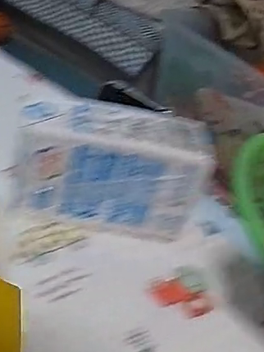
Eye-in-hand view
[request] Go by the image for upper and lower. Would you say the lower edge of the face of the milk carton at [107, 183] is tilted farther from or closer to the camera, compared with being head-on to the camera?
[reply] farther from the camera
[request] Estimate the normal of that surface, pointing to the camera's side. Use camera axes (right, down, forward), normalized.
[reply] [0.09, 0.62, -0.78]
